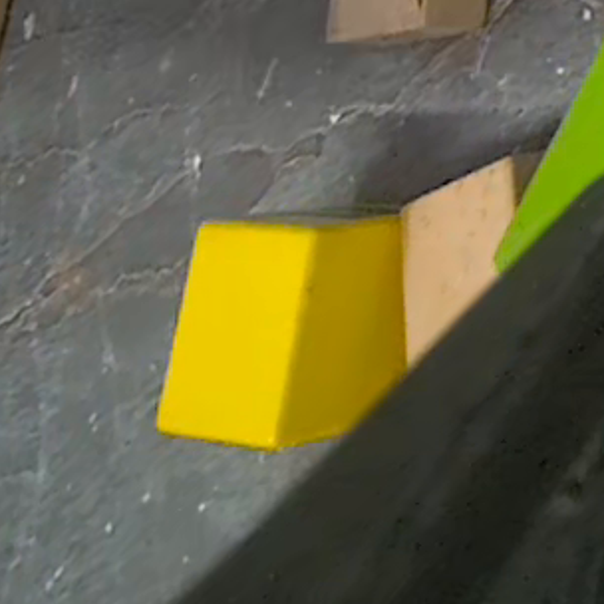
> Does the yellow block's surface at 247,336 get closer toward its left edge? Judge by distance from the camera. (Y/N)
N
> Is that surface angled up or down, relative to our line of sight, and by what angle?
5 degrees down
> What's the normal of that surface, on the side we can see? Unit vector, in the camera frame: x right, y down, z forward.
x=-0.77, y=0.05, z=-0.63
